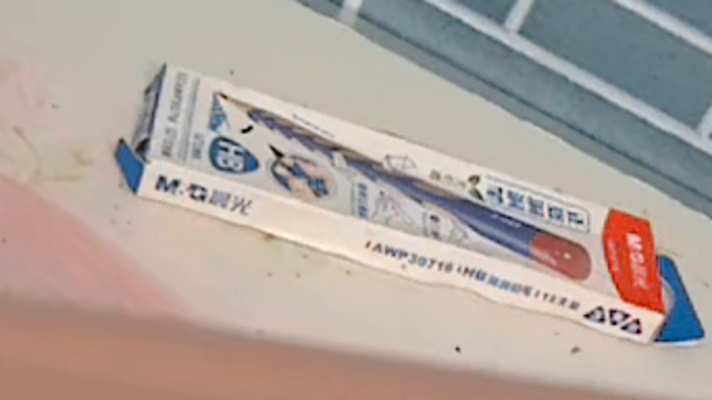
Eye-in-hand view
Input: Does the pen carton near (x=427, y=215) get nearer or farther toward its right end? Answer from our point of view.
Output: Farther.
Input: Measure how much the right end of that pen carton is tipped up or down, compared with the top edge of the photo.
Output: 18 degrees down.
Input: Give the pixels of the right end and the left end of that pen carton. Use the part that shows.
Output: (x=710, y=308) and (x=127, y=116)
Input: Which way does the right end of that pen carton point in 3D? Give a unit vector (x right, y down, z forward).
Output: [0.94, 0.29, 0.17]
